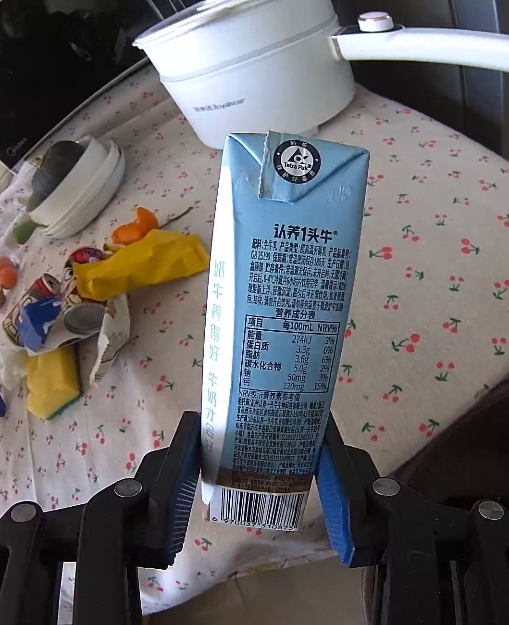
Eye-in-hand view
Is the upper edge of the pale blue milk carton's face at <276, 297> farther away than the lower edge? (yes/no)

No

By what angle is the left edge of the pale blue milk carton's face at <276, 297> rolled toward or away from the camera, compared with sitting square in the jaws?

1 deg away from the camera

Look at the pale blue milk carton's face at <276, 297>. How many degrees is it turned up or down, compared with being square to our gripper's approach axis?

0 deg

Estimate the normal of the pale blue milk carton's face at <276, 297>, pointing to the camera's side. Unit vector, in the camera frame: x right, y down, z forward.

[-0.02, 0.23, -0.97]

